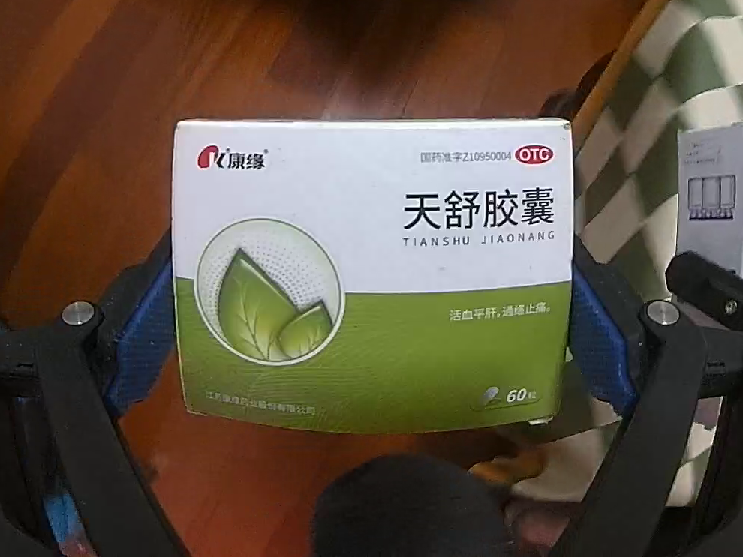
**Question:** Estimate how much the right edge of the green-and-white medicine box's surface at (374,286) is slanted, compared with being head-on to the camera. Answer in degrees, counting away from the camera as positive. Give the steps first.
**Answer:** Normal (right, down, forward): (-0.01, 0.20, -0.98)
Result: 0

